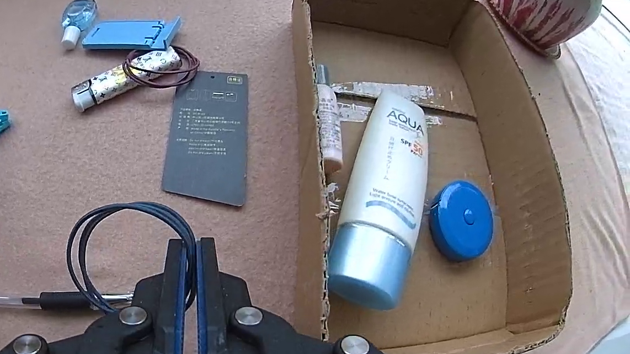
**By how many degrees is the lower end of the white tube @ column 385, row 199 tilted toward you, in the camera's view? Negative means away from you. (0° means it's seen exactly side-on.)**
40

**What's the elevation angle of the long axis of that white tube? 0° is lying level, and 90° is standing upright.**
9°.

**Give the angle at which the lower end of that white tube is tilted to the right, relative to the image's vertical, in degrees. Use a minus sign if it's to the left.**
-11

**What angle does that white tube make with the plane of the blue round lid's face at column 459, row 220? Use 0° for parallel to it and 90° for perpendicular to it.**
9°.

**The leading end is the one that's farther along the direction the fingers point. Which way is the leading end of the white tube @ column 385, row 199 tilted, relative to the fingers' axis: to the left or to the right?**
Right.

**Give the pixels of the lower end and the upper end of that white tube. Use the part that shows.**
column 358, row 304 and column 399, row 92

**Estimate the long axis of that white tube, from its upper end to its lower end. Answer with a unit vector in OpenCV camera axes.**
[-0.27, 0.76, -0.59]

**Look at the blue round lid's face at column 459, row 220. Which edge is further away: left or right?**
Right.

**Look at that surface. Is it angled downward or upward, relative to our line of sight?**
Up.

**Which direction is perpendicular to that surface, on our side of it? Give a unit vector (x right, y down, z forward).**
[0.21, -0.41, -0.89]

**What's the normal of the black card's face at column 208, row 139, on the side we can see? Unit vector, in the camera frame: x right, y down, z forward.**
[0.23, -0.41, -0.88]

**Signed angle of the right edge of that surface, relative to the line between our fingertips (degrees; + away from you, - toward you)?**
-6

